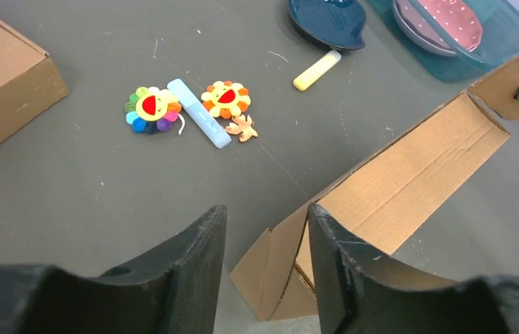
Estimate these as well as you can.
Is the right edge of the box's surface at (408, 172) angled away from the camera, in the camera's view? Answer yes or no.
Yes

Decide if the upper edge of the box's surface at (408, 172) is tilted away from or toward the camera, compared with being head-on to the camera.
Away

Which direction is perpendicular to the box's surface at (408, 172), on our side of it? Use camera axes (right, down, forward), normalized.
x=0.24, y=-0.40, z=-0.88

